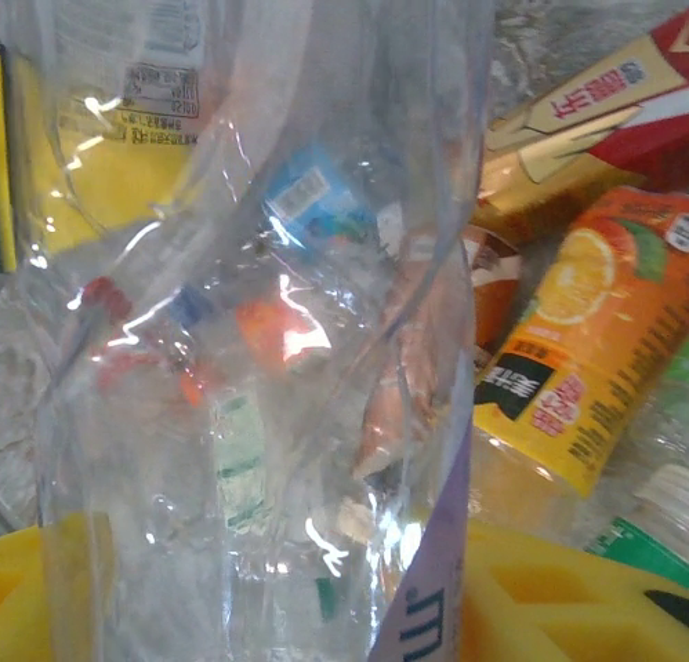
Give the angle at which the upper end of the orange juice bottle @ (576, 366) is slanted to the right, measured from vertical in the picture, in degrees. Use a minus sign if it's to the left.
24

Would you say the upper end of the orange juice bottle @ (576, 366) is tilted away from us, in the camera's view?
Yes

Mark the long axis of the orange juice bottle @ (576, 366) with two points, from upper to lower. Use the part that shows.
(655, 190) and (504, 528)

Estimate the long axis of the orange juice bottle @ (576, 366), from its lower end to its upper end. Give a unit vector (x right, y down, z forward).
(0.43, -0.89, 0.14)

